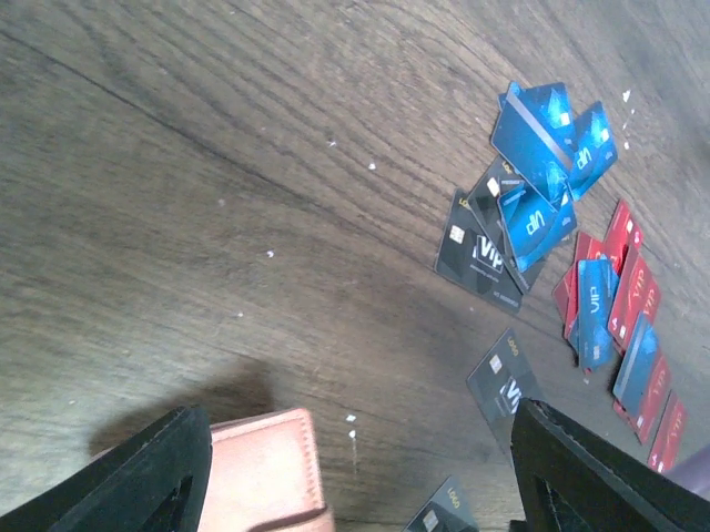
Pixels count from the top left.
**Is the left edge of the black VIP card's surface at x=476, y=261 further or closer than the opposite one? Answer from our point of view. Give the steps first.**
Normal (right, down, forward): (0.56, 0.00, -0.83)
Result: closer

